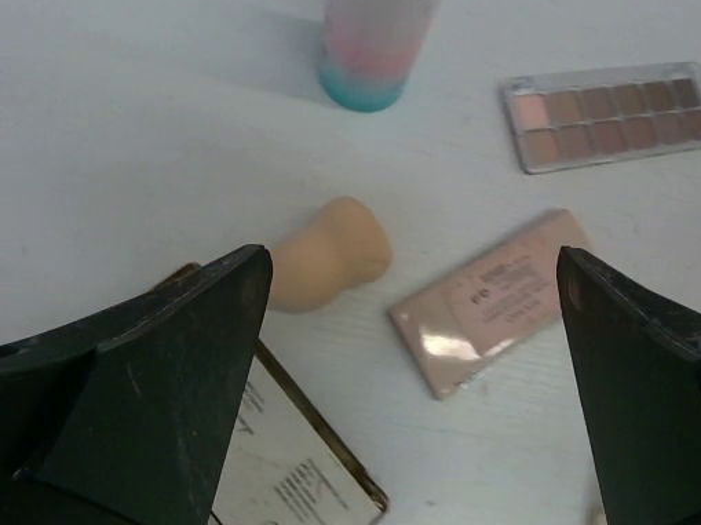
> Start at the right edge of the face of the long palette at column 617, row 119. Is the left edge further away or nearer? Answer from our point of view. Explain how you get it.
Normal (right, down, forward): x=0.10, y=-0.17, z=-0.98
Result: Nearer
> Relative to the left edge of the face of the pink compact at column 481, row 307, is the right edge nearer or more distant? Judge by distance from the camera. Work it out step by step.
Normal (right, down, forward): x=0.09, y=-0.17, z=-0.98
Result: More distant
